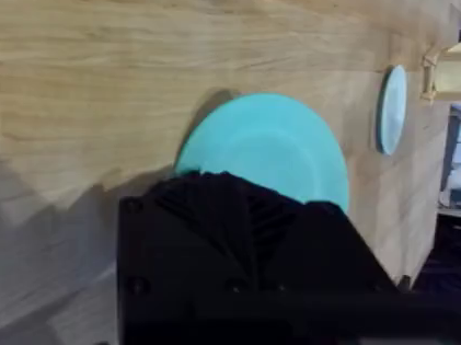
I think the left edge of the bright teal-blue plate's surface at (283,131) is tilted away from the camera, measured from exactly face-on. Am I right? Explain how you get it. Normal (right, down, forward): x=0.47, y=0.25, z=-0.85
Result: no
